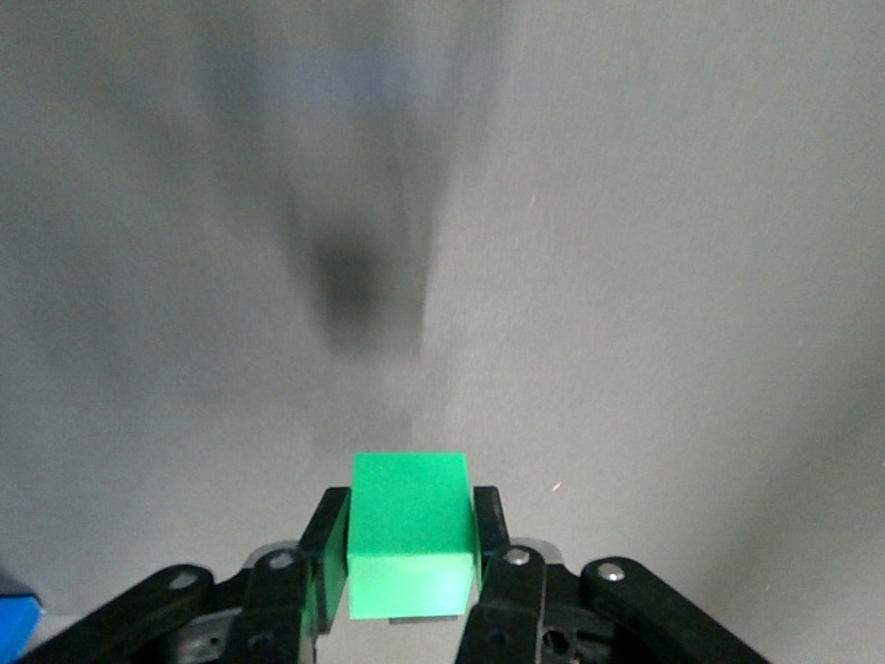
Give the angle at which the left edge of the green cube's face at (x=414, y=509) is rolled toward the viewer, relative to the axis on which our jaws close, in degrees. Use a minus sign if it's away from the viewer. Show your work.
Normal (right, down, forward): (0.04, -0.84, -0.54)
Line between the fingertips: (1.00, -0.02, -0.01)
Result: 4
